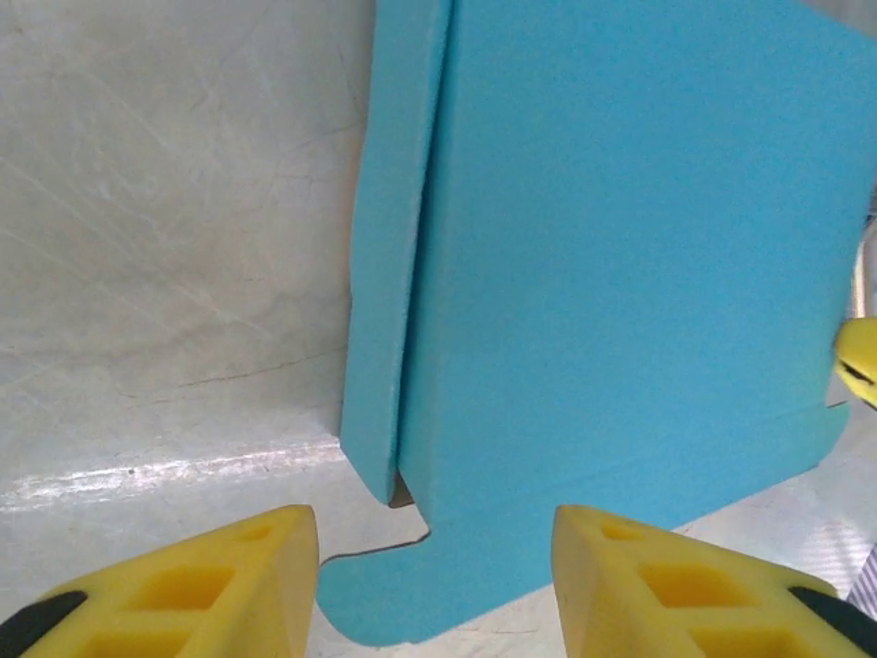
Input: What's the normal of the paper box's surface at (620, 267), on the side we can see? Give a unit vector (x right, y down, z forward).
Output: x=0.53, y=0.21, z=-0.82
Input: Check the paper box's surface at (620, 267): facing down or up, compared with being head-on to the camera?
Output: Down
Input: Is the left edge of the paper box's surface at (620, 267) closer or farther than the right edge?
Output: Closer
